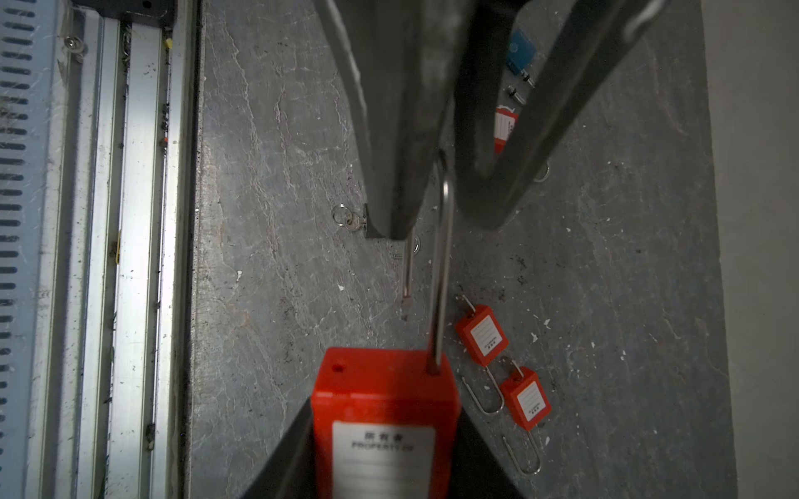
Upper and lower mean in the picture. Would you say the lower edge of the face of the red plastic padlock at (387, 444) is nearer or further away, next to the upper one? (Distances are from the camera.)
further away
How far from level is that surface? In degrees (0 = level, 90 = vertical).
23 deg
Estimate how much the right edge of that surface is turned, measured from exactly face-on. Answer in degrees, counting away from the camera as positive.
0
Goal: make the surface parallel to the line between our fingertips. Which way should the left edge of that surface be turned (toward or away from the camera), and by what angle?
turn it 1 deg toward the camera
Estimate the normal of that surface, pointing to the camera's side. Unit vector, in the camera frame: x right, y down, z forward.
(0.05, 0.24, -0.97)
